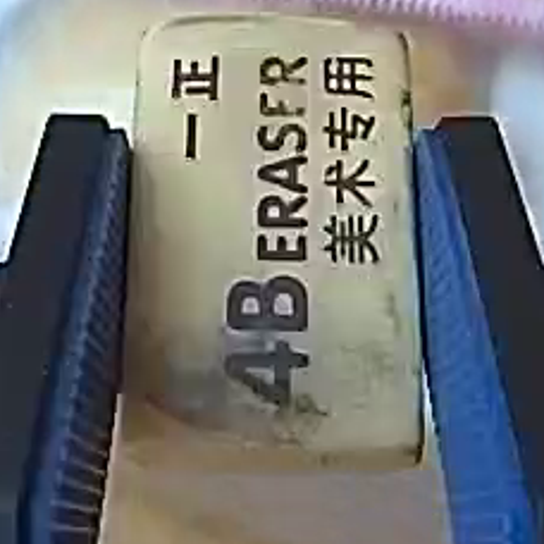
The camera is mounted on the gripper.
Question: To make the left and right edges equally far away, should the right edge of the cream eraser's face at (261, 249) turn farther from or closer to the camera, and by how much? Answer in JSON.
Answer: {"turn": "farther", "degrees": 1}

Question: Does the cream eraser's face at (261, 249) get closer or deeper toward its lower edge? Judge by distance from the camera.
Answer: Closer

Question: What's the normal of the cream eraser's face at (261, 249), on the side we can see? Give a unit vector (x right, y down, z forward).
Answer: x=-0.02, y=-0.36, z=-0.93

